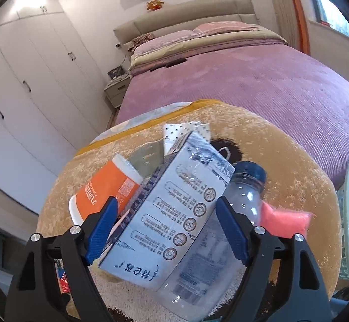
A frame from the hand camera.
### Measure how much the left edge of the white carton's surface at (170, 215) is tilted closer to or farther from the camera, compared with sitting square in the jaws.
Closer to the camera by 16°.

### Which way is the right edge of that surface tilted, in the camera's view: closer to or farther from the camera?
Farther from the camera.

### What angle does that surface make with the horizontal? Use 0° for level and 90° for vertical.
45°.

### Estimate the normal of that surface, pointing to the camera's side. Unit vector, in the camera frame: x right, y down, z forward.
(0.32, -0.20, -0.92)

